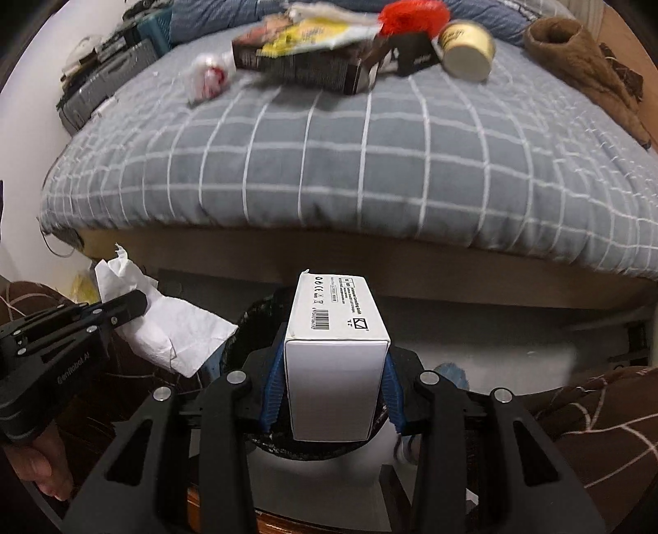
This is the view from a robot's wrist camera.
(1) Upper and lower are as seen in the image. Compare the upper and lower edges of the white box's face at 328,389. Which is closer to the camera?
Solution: Upper
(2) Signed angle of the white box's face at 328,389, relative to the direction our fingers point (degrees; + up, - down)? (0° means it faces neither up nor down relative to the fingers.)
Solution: 0
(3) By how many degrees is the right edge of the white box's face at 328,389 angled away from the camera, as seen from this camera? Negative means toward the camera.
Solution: 0
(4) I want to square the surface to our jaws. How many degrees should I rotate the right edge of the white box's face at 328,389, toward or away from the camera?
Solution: Turn it toward the camera by 1 deg
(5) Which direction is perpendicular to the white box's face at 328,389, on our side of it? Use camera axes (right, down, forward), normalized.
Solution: (0.00, 0.26, -0.97)
